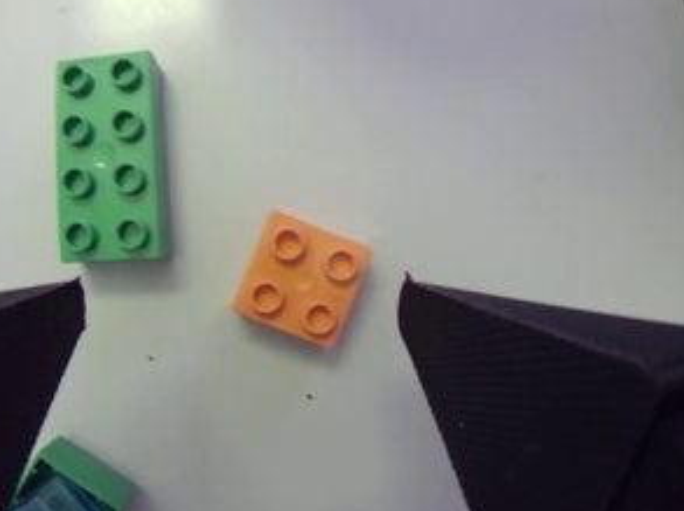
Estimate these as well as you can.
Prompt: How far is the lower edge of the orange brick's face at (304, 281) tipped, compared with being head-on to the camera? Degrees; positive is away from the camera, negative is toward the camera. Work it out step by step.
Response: Normal (right, down, forward): [0.15, 0.05, -0.99]
Result: 6

